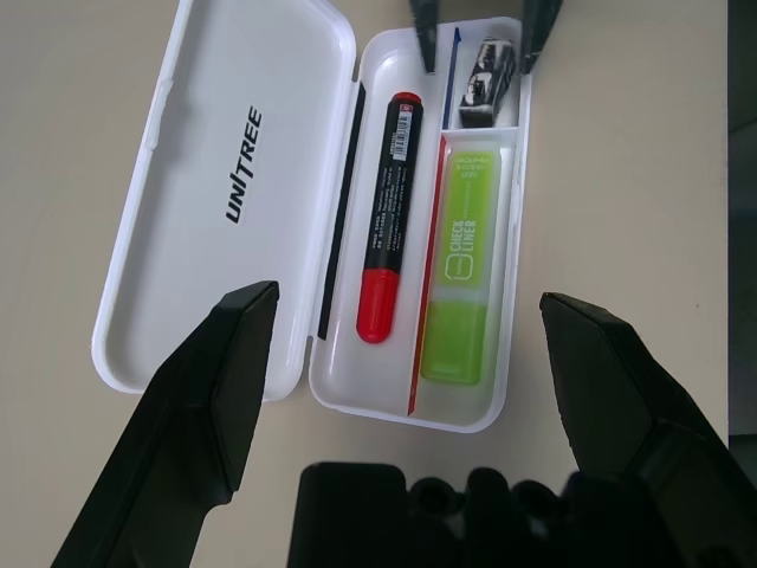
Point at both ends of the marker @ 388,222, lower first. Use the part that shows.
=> 370,343 and 408,92
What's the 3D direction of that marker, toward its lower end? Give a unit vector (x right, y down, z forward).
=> x=-0.15, y=0.97, z=-0.18
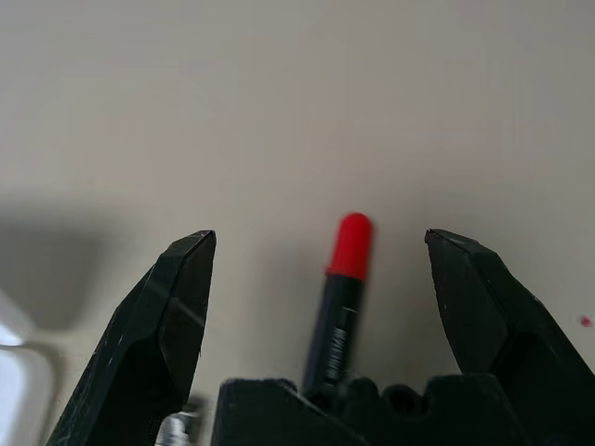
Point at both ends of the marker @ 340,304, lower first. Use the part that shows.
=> 318,401 and 360,213
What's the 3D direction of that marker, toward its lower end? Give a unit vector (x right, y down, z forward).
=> x=-0.25, y=0.91, z=-0.34
